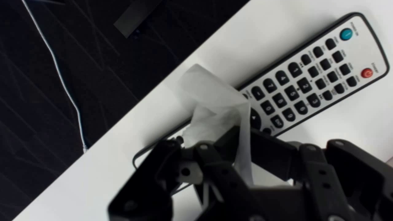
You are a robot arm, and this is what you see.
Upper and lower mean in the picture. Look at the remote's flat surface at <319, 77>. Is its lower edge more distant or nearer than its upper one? more distant
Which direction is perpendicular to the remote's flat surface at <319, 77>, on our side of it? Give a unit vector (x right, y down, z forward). [-0.10, 0.33, -0.94]
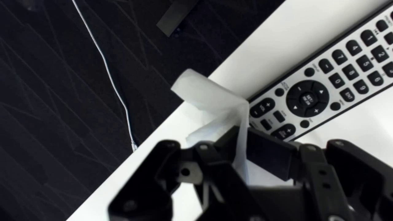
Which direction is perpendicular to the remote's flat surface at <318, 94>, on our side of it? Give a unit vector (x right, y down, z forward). [-0.23, 0.33, -0.91]
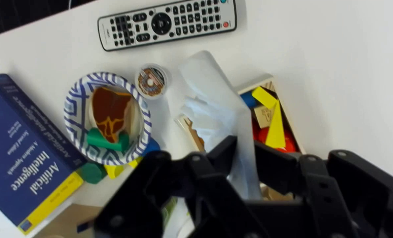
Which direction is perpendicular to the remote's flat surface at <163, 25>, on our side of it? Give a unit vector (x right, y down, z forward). [-0.15, 0.19, -0.97]
